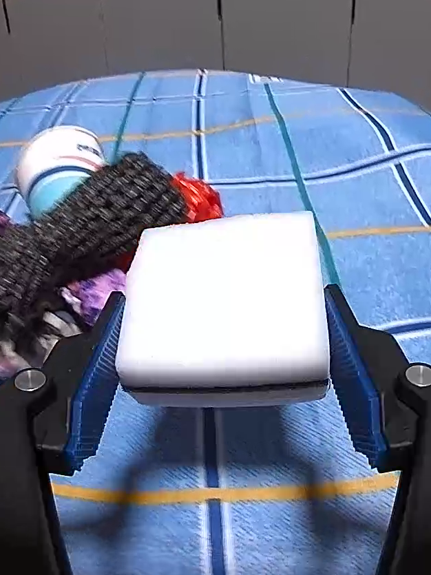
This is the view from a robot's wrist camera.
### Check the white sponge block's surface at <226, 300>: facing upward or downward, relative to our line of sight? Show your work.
Normal (right, down, forward): (-0.14, -0.60, -0.79)
Result: upward

